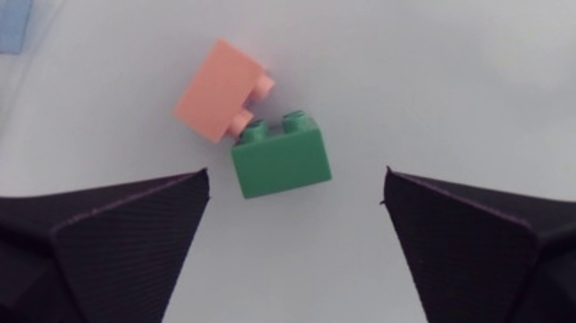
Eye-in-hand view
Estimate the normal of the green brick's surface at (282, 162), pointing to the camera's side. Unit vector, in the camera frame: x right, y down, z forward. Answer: [0.00, 0.26, -0.96]
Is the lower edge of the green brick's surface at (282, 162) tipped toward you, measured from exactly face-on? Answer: No.
